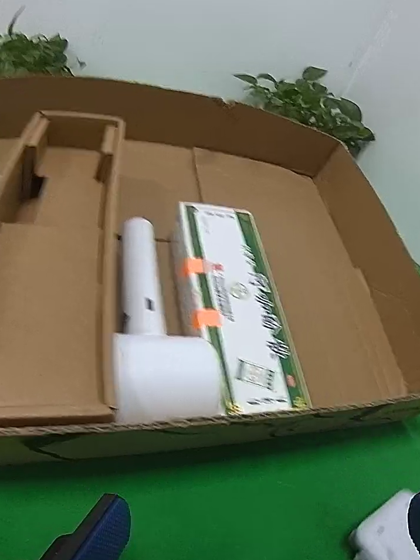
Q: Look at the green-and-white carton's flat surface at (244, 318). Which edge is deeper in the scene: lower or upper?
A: the upper edge
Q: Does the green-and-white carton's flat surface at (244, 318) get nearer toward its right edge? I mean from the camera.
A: no
